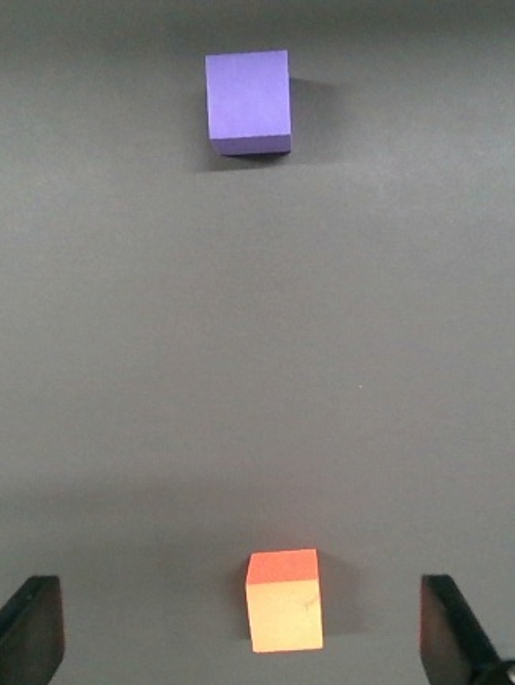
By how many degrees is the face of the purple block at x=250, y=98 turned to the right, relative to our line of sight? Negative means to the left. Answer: -5
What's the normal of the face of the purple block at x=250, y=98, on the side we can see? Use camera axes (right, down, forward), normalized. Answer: [-0.07, 0.08, -0.99]
